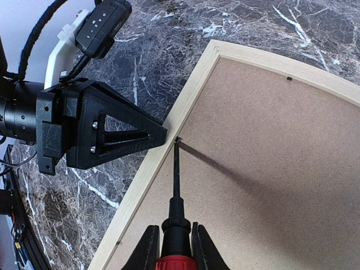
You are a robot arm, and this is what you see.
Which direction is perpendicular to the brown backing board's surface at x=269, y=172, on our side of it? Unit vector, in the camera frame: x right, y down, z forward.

(-0.40, -0.27, -0.88)

